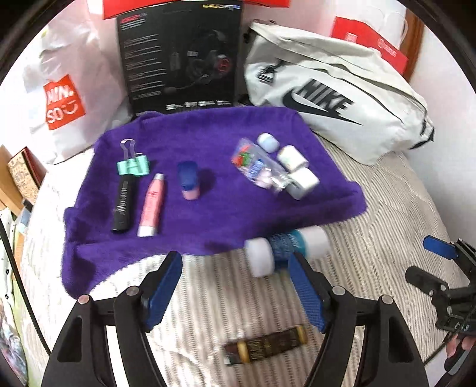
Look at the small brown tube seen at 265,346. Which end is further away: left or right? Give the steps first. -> Ends: left 222,356; right 306,331
Axis, right to left (right, down, forward): [-0.97, 0.13, -0.20]
Result: right
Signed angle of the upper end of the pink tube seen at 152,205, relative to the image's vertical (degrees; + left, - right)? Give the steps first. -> Ends: upper 160,173; lower 146,238
Result: -12
